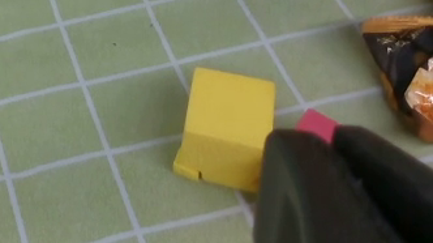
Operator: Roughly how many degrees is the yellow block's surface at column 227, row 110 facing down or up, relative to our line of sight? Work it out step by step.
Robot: Normal (right, down, forward): (0.14, -0.53, -0.84)
Result: 33° up
